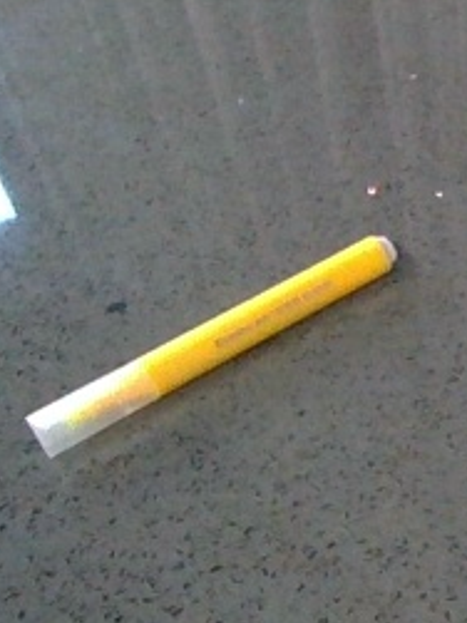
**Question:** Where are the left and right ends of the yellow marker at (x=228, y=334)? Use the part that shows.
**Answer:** (x=36, y=437) and (x=393, y=246)

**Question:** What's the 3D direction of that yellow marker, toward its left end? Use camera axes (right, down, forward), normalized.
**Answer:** x=-0.87, y=0.48, z=-0.15

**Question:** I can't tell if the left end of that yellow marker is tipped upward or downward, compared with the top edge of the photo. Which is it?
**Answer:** down

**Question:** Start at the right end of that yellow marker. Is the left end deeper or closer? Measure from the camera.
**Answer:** closer

